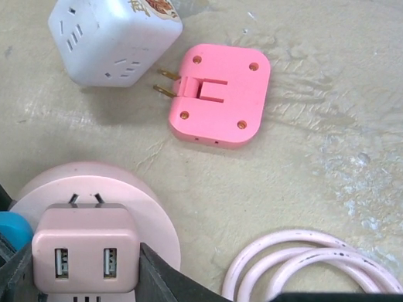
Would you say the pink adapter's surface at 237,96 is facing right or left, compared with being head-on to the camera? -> right
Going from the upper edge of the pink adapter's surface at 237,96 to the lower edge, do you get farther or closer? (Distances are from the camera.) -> closer
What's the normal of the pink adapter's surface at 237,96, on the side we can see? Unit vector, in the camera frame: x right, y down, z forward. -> (0.09, -0.27, -0.96)
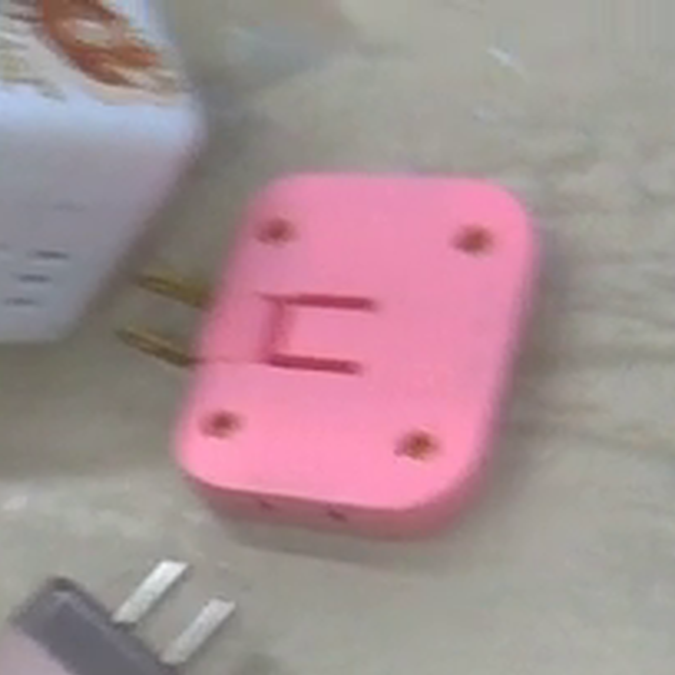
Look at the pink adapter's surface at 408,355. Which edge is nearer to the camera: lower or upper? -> lower
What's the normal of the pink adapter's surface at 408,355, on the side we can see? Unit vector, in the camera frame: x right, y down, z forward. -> (-0.15, -0.47, -0.87)
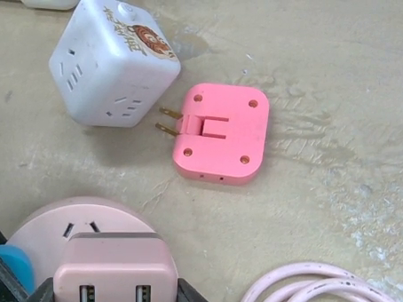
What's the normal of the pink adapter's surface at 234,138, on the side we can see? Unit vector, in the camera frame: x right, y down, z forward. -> (0.00, -0.42, -0.91)
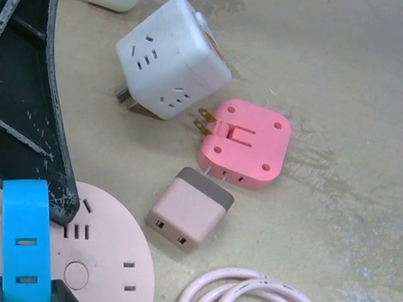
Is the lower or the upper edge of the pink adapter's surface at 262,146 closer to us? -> lower
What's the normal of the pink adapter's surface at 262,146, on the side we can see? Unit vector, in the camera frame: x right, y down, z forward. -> (0.31, -0.51, -0.80)
